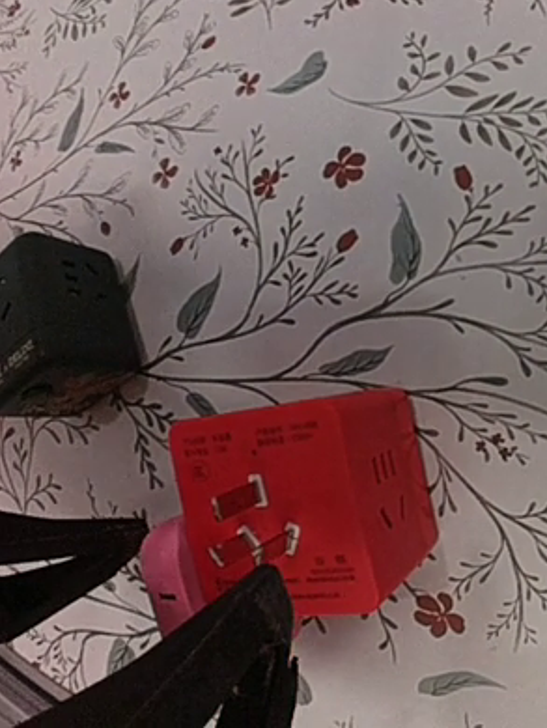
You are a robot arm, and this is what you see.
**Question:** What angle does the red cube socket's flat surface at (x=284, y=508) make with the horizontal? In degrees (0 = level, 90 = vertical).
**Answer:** 3 deg.

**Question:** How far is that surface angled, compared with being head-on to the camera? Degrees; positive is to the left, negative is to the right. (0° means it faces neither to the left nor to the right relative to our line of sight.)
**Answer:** 30

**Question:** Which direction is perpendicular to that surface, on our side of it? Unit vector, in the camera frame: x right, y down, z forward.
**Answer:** x=-0.50, y=0.01, z=-0.87

